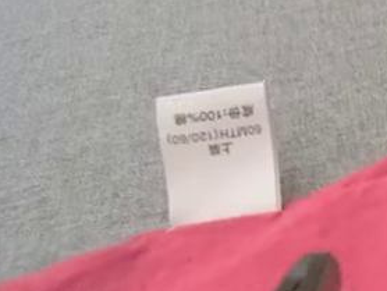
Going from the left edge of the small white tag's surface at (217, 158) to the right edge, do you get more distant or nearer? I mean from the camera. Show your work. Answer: Normal (right, down, forward): x=-0.39, y=-0.20, z=-0.90
Result: Nearer.
